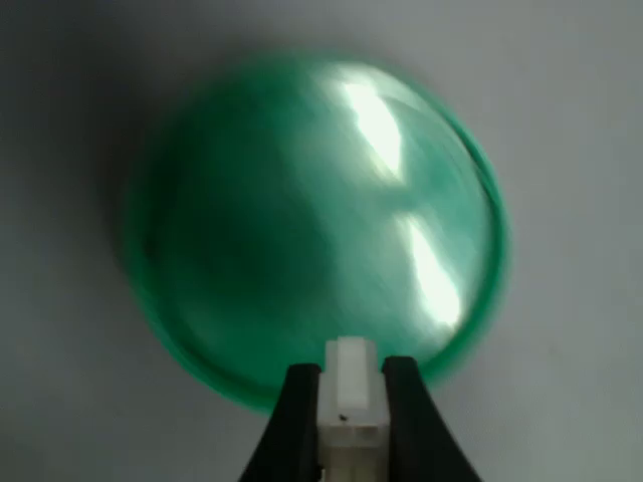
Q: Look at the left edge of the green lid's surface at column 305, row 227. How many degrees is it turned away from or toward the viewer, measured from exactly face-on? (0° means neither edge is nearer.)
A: 1 degree toward.
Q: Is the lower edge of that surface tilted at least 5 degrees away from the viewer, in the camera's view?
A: Yep.
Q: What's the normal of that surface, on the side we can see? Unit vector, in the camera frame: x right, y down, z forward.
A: x=0.05, y=0.36, z=-0.93
